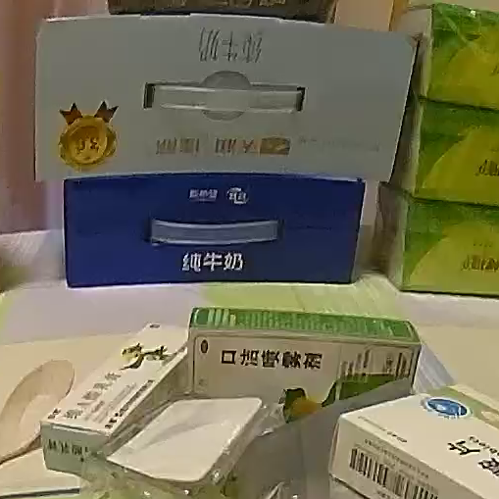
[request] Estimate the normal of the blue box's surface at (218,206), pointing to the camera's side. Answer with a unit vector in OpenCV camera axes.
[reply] [0.13, 0.25, -0.96]
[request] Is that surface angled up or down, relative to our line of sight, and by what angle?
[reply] 11° down
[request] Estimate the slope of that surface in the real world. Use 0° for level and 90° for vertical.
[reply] 87°
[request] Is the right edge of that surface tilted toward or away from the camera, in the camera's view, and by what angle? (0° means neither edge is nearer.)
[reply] 6° away from the camera
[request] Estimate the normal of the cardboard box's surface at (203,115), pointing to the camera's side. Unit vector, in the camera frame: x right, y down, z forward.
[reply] [0.16, 0.29, -0.94]
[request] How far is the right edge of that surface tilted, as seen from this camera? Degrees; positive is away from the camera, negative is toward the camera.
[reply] 5
